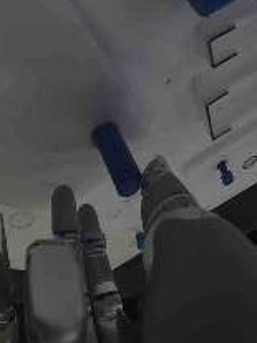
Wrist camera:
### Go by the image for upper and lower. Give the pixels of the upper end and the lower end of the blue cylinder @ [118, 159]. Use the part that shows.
[103, 124] and [133, 193]

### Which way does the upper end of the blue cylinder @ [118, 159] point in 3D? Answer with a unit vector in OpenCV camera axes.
[-0.42, -0.76, 0.50]

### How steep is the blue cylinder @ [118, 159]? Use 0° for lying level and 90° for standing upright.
86 degrees

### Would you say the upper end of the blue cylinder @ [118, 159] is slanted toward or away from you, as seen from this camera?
Away

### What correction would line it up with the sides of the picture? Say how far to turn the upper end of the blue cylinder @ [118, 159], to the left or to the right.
Turn it right by 24 degrees

